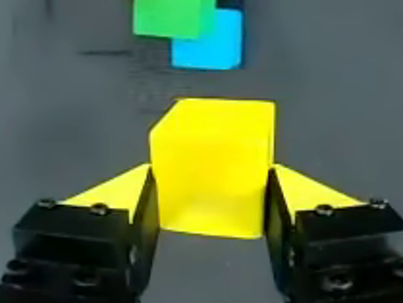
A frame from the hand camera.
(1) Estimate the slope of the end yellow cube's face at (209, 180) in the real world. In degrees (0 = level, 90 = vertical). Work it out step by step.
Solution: Normal (right, down, forward): x=-0.15, y=0.41, z=-0.90
Up: x=-0.28, y=0.32, z=-0.91
Result: 9°
